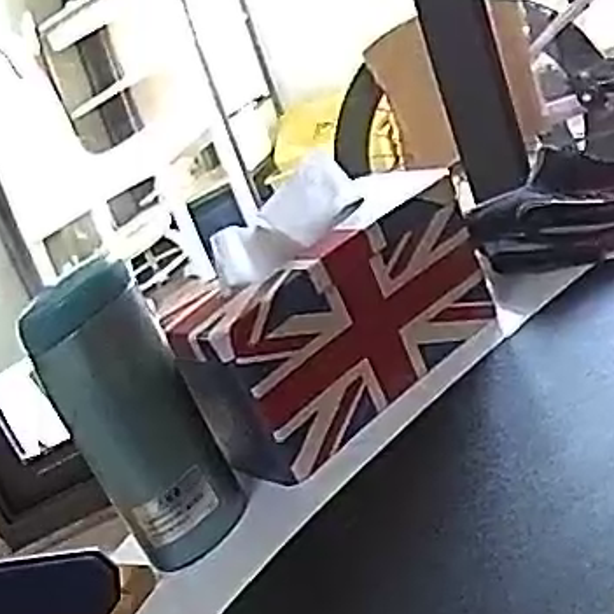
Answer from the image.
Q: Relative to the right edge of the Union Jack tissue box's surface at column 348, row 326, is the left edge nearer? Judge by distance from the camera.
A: Yes
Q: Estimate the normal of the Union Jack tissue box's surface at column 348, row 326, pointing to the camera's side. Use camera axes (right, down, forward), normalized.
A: x=0.50, y=0.04, z=-0.87
